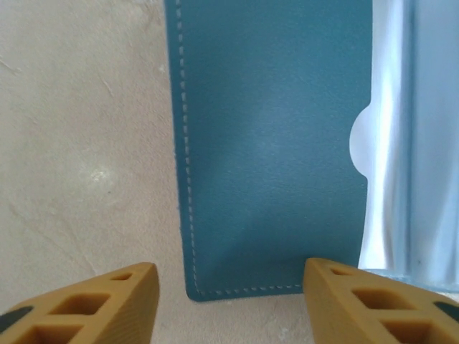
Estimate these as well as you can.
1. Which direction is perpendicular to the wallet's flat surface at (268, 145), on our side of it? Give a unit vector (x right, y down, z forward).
x=-0.05, y=0.14, z=-0.99
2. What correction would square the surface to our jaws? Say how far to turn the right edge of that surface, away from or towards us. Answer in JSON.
{"turn": "away", "degrees": 3}
